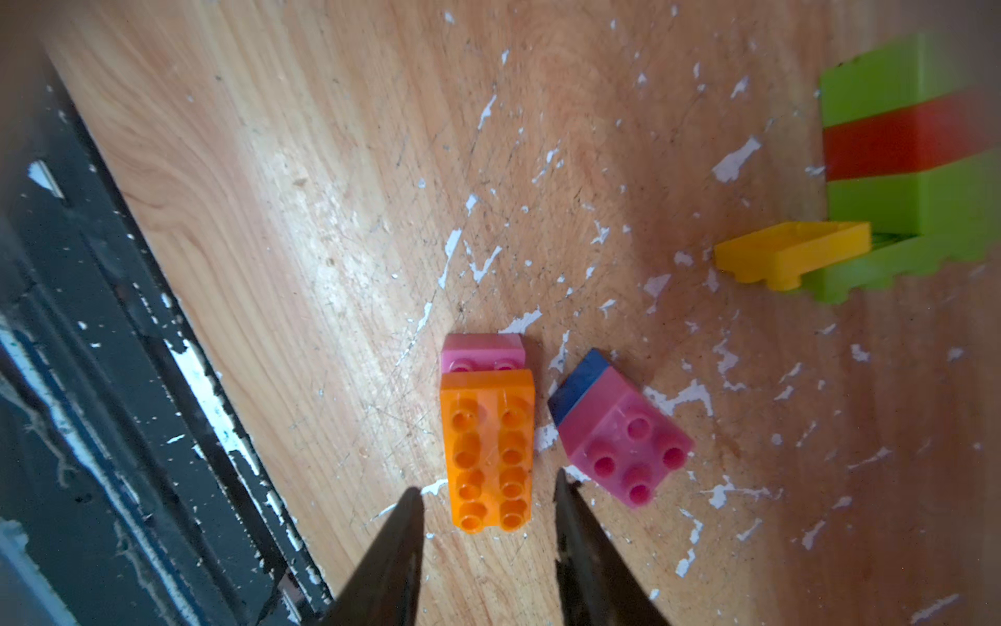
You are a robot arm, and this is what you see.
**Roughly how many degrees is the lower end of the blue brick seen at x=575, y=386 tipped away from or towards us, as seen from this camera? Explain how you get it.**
Ends: lower x=549, y=418; upper x=602, y=354
Axis, upper to lower (right, down, forward): x=-0.63, y=0.77, z=0.13
Result: 8 degrees away from us.

